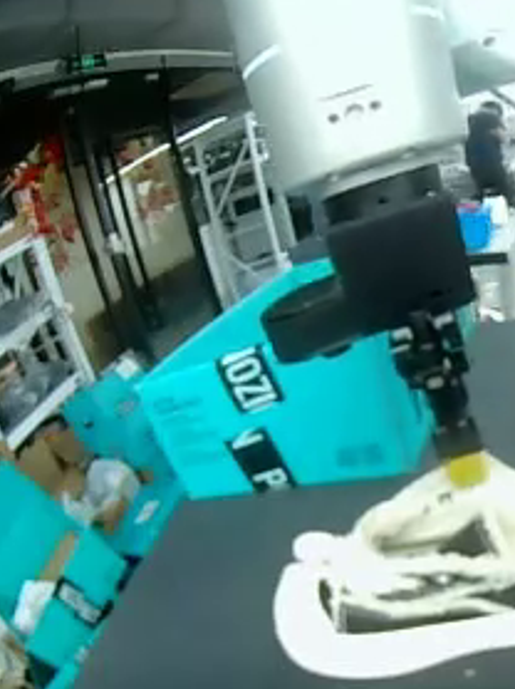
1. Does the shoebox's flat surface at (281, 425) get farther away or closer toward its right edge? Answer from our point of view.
Closer.
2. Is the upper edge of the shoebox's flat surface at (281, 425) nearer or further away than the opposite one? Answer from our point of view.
Nearer.
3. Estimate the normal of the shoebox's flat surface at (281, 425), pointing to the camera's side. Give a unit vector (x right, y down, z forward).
[-0.44, 0.40, -0.81]
